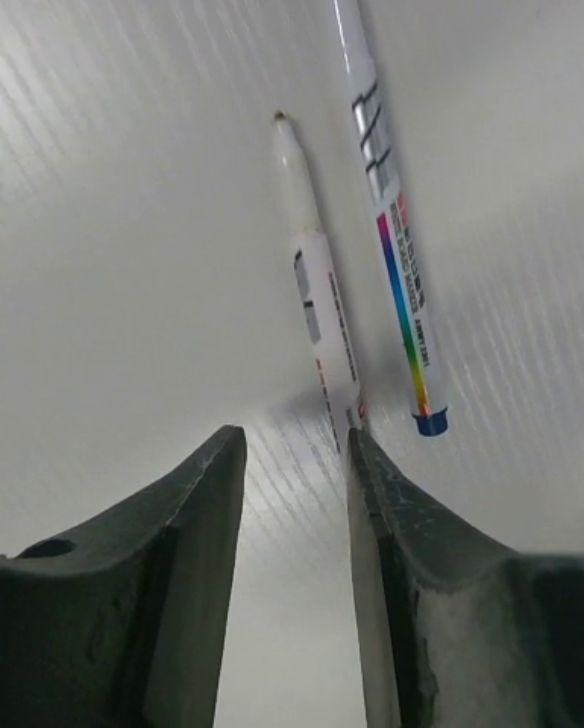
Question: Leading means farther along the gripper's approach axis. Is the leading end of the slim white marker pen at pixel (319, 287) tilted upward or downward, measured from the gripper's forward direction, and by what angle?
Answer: 54 deg up.

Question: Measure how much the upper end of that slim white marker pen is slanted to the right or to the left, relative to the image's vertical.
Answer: 13 deg left.

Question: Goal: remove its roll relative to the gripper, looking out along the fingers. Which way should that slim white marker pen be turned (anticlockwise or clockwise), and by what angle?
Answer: Turn it 15 deg clockwise.

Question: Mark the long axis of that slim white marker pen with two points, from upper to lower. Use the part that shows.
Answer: (280, 112) and (356, 451)

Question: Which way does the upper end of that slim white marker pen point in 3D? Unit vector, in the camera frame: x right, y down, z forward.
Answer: (-0.23, -0.95, -0.22)

